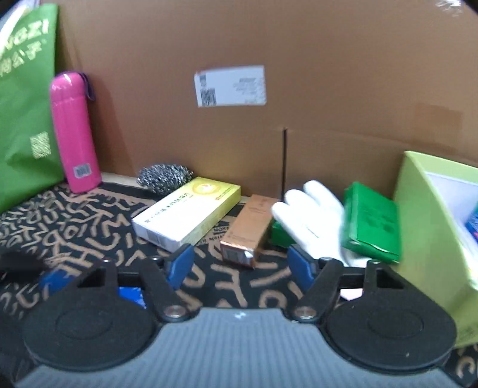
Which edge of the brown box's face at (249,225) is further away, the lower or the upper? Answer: The upper edge.
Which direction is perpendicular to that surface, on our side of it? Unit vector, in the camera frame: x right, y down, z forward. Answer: (-0.05, -0.84, -0.54)
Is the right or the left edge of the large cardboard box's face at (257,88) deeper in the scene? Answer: The left edge.
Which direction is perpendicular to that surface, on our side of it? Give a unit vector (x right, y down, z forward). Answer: (-0.33, 0.52, -0.79)
